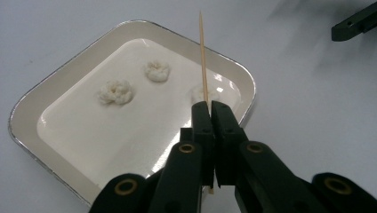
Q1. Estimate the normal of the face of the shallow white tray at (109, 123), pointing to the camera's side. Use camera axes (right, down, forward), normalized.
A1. [0.02, -0.49, -0.87]

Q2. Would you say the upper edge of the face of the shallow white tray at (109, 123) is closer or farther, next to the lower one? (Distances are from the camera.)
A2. Farther.

